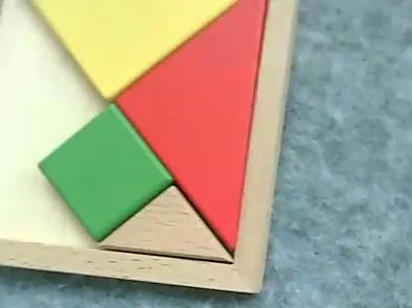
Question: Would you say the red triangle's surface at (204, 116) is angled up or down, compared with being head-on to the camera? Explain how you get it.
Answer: Normal (right, down, forward): (-0.27, -0.21, -0.94)
Result: up

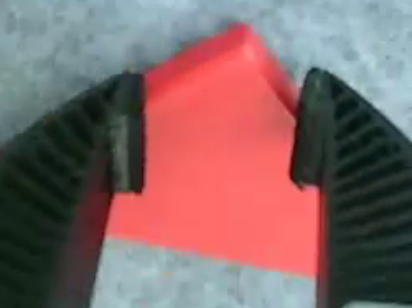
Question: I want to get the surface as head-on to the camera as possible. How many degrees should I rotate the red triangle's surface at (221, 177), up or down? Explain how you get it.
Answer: Normal (right, down, forward): (-0.04, 0.73, -0.68)
Result: turn it 49 degrees up

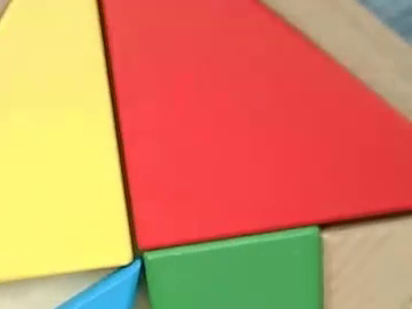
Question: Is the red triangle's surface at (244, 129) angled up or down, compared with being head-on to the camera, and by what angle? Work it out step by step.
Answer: Normal (right, down, forward): (0.21, 0.07, -0.97)
Result: 2 degrees down

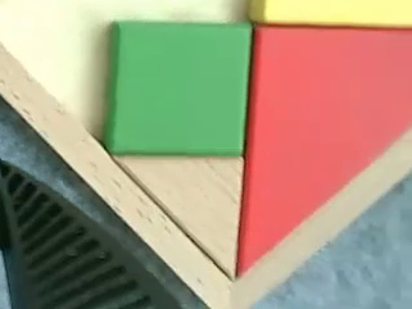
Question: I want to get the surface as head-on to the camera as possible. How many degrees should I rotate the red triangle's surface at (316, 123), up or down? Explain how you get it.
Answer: Normal (right, down, forward): (0.34, 0.26, -0.90)
Result: turn it 14 degrees up

